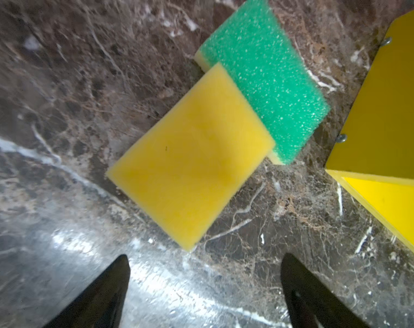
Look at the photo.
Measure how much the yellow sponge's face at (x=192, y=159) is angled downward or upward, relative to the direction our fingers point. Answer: 26 deg upward.
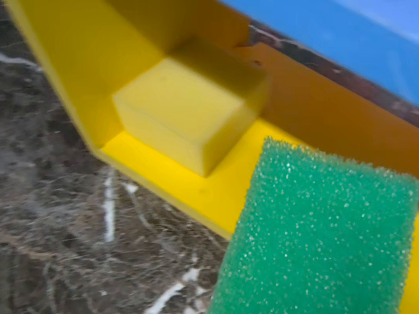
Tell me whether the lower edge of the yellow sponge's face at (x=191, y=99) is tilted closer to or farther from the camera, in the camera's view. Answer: Closer to the camera.
